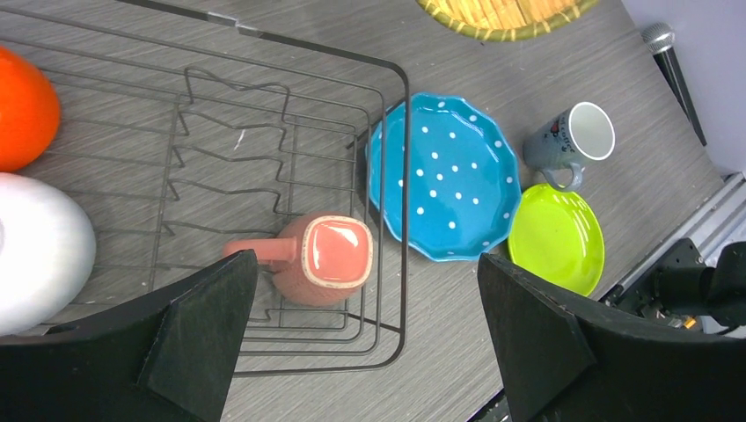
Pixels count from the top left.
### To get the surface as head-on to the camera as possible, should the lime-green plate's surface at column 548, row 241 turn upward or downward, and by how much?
turn it down by 7 degrees

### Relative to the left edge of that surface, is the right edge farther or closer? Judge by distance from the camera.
farther

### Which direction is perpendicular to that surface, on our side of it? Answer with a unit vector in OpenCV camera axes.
[0.33, -0.15, -0.93]

